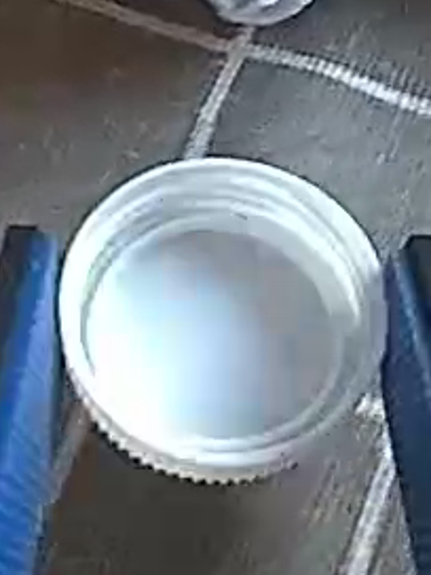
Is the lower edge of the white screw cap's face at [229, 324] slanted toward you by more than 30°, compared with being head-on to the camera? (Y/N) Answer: N
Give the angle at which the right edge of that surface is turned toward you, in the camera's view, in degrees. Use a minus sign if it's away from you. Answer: -15
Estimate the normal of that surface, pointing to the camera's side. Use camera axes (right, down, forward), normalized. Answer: x=0.23, y=-0.31, z=-0.92
